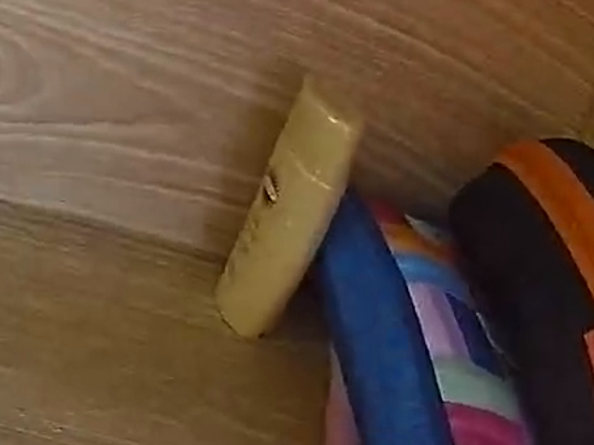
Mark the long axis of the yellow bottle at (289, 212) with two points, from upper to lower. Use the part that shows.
(335, 91) and (234, 331)
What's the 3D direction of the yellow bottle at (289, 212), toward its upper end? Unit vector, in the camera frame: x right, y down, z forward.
[0.41, -0.82, -0.40]
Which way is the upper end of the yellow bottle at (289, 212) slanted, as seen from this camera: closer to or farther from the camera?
Closer.
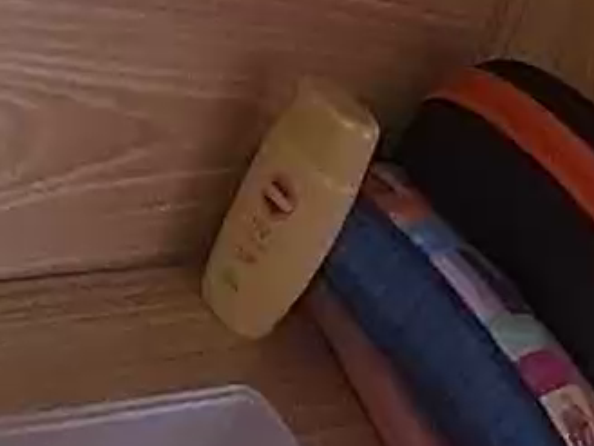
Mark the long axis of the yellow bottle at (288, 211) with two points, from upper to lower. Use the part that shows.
(342, 91) and (230, 328)
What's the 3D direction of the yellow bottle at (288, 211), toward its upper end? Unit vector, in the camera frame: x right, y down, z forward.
[0.43, -0.81, -0.40]
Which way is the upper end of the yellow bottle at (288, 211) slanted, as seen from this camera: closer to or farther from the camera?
Closer.
